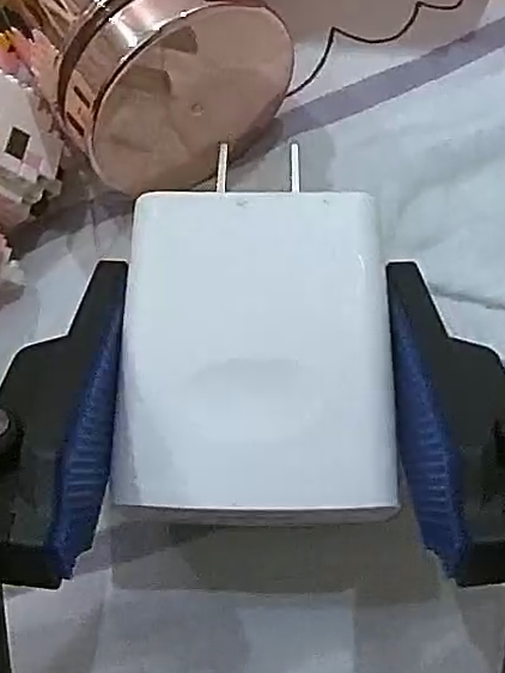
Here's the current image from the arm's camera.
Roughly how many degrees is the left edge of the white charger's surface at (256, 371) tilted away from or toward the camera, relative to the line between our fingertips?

Away by 3°

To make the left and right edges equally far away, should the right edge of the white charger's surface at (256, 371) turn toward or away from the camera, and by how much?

Turn it away from the camera by 3°

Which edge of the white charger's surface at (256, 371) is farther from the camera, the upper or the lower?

Upper

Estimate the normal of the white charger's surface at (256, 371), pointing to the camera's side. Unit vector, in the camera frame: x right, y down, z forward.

(-0.05, -0.33, -0.94)

